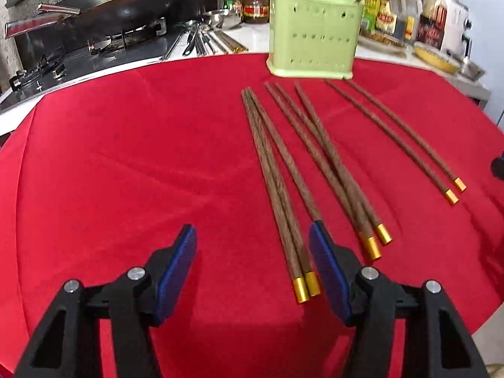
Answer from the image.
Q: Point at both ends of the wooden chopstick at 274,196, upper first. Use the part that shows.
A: 243,90 and 303,302
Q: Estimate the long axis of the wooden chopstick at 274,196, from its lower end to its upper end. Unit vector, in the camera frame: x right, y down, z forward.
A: [-0.17, -0.77, 0.62]
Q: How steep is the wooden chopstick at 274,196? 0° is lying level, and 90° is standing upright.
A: 0°
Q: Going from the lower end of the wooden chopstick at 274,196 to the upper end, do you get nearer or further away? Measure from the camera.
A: further away
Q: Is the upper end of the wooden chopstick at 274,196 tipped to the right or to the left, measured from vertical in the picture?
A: left
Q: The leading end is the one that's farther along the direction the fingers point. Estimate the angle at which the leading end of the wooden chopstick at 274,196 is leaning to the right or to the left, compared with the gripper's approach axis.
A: left by 11°
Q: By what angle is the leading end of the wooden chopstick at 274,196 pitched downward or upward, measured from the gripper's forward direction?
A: up by 31°
